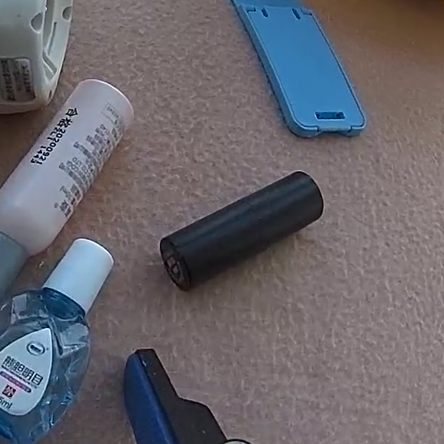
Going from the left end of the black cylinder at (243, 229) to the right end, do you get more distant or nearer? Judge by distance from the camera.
More distant.
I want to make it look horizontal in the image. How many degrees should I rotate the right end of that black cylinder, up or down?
Turn it 29° down.
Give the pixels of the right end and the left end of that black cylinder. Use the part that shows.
(317, 186) and (166, 271)
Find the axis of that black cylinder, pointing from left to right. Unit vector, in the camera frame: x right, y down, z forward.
(0.79, -0.41, 0.45)
